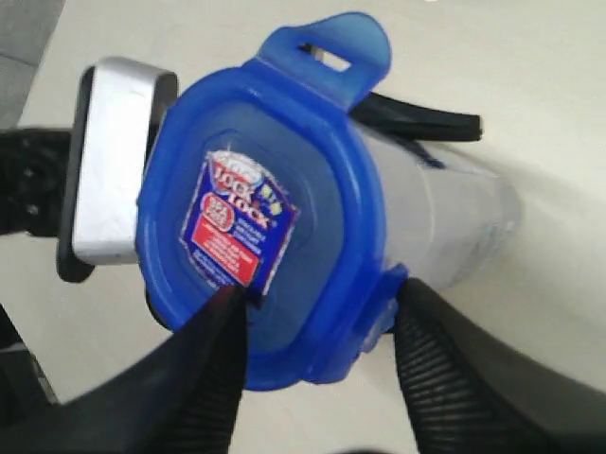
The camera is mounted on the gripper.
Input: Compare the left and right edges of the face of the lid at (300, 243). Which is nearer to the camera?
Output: right
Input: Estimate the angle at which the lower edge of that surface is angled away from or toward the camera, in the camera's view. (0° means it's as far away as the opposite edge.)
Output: away by 5 deg
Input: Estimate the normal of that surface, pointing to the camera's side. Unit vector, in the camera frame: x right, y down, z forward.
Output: (-0.49, 0.05, -0.87)
